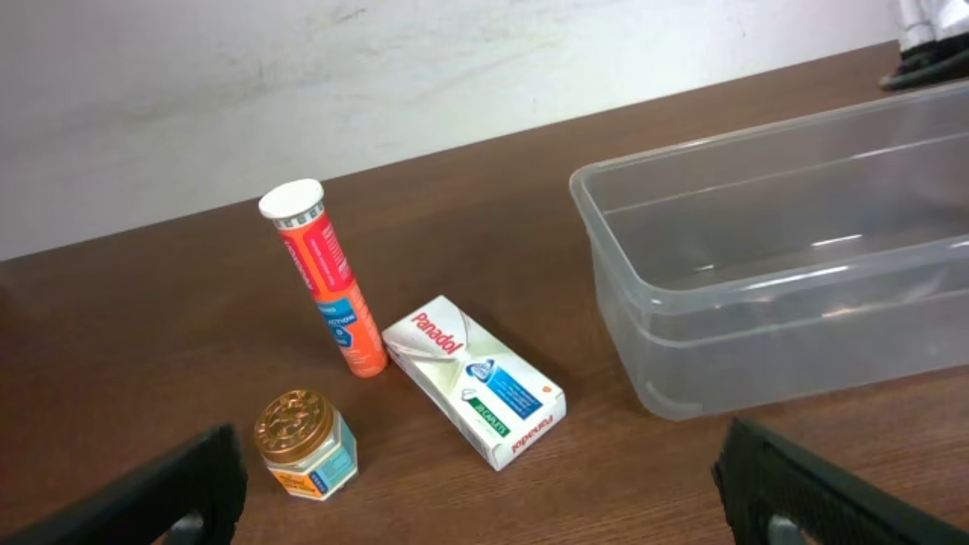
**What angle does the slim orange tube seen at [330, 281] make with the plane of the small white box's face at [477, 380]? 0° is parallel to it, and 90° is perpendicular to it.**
89°

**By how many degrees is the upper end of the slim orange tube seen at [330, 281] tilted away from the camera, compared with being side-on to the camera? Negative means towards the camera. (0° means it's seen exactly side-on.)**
-37

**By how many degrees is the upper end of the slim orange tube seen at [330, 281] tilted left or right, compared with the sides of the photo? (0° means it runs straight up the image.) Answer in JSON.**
{"direction": "left", "degrees": 27}

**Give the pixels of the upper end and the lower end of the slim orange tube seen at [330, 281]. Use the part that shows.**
[282, 184] and [377, 373]

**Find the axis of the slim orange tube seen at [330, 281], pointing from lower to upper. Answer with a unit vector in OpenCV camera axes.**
(-0.17, -0.75, -0.64)

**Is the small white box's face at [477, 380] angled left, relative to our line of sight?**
yep

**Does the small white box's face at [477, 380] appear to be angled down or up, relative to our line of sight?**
up

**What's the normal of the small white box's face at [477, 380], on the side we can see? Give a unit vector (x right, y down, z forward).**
(-0.17, -0.76, -0.63)

